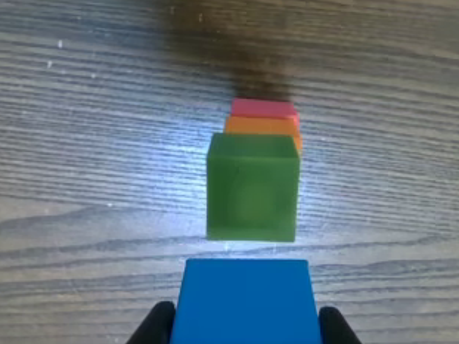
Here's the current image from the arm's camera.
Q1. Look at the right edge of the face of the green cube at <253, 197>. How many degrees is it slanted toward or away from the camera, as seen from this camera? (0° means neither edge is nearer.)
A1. Toward by 1 deg

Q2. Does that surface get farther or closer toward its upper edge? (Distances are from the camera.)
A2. Closer

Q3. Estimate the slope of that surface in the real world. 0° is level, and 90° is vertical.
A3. 3 deg

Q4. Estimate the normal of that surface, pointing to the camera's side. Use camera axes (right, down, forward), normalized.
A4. x=-0.07, y=0.32, z=-0.95

